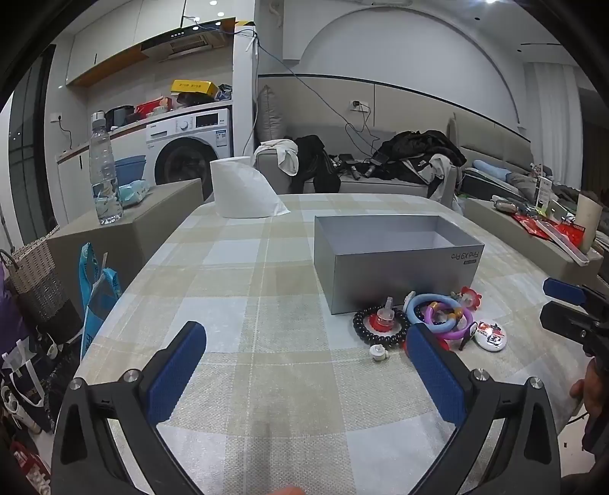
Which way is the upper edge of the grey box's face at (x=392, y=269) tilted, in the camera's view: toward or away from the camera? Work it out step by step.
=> Normal (right, down, forward): [0.14, 0.43, -0.89]
Result: toward the camera
